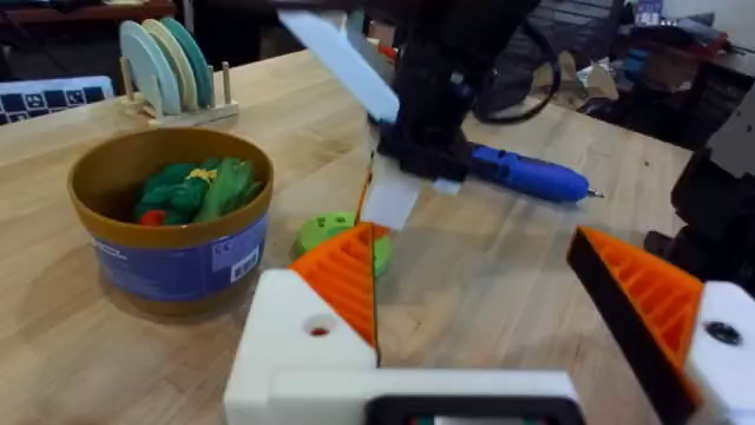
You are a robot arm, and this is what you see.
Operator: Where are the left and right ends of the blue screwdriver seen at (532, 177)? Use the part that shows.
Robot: (467, 157) and (602, 198)
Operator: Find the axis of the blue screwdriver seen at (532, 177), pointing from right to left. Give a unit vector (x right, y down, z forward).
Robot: [-0.94, -0.31, 0.15]
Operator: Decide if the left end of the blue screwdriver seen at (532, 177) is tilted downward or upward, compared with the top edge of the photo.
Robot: Upward.
